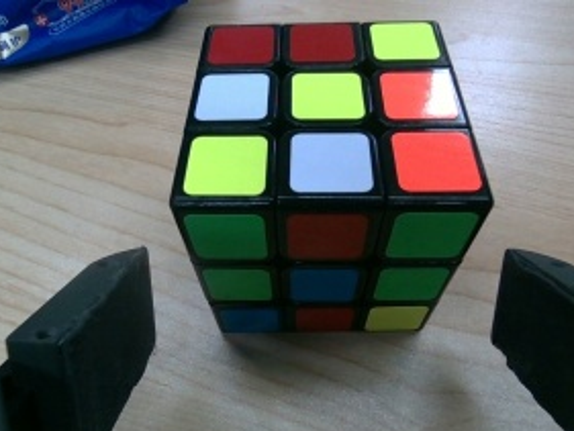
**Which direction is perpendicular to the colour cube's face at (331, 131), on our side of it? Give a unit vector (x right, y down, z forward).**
[-0.03, -0.59, -0.81]

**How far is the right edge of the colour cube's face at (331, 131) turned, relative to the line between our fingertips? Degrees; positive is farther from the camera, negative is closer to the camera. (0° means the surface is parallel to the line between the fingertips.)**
-2

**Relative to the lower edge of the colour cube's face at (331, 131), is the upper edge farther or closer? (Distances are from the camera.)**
Farther.

